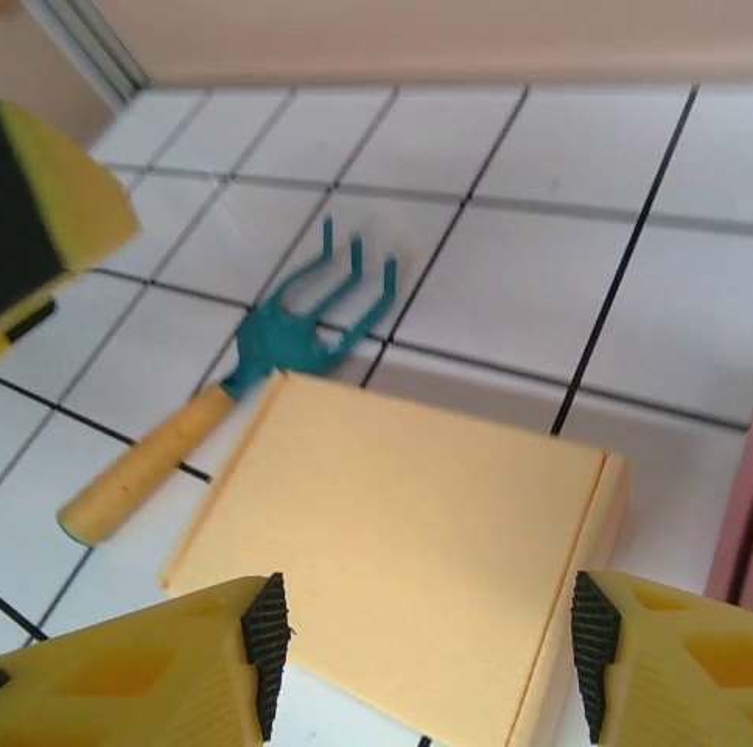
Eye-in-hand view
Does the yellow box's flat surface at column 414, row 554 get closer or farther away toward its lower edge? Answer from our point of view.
closer
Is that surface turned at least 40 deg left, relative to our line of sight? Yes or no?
no
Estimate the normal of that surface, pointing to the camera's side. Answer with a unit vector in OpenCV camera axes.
[-0.37, -0.53, -0.77]
